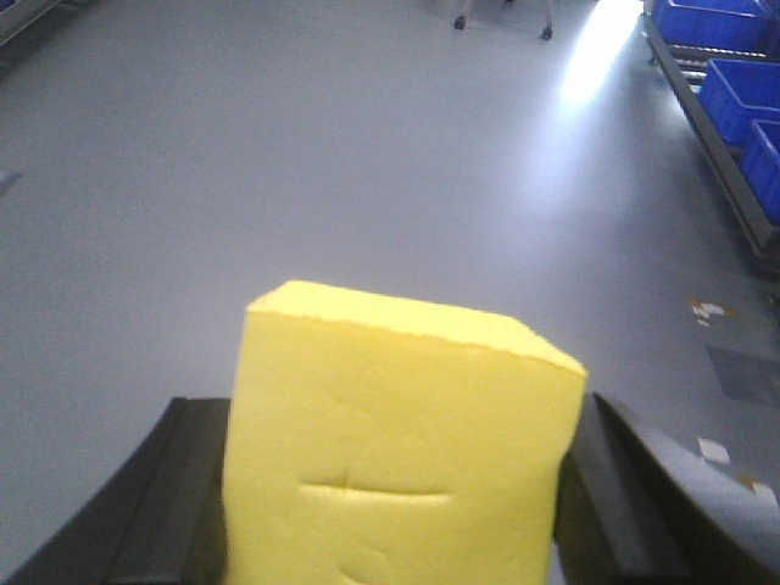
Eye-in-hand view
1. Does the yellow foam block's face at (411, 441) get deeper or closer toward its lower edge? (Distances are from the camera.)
Deeper.
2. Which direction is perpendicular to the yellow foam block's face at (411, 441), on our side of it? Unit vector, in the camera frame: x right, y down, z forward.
x=0.05, y=0.20, z=-0.98
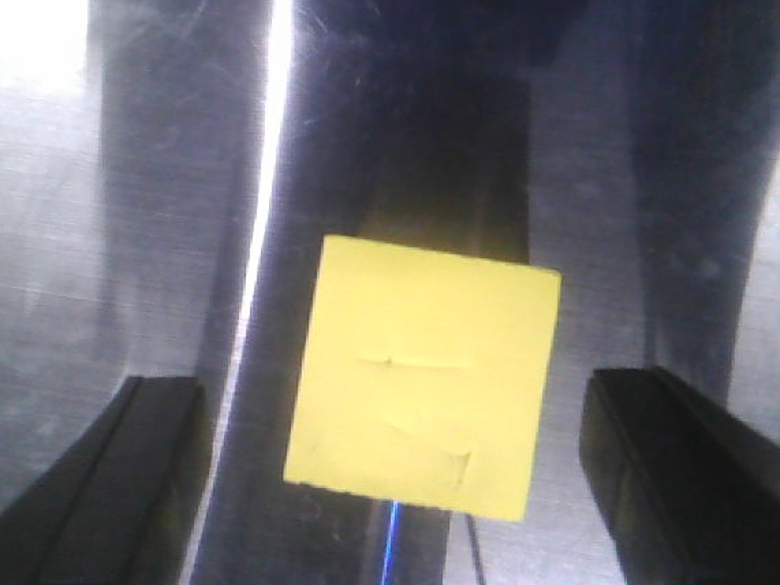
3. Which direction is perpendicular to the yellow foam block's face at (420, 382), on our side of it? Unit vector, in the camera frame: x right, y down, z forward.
x=-0.12, y=0.02, z=-0.99
